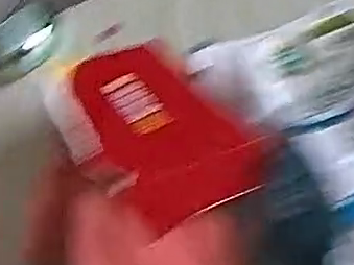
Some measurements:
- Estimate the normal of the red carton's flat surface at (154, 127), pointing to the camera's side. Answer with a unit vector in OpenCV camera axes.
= [-0.02, -0.86, -0.51]
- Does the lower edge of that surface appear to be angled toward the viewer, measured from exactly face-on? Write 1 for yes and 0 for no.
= 1
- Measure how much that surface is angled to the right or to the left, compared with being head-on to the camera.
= to the left by 4 degrees
